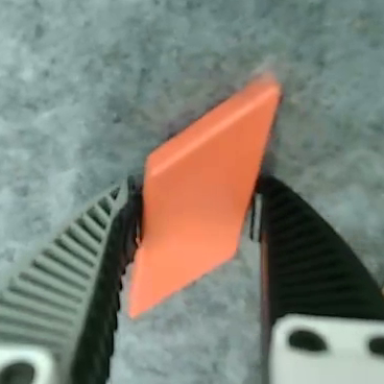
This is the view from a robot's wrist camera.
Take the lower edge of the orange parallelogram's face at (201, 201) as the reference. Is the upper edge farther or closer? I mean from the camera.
Closer

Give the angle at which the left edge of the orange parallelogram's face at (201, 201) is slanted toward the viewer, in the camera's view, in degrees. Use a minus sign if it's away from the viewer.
8

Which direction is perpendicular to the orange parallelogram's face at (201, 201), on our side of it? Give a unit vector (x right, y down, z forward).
[0.08, 0.64, -0.76]

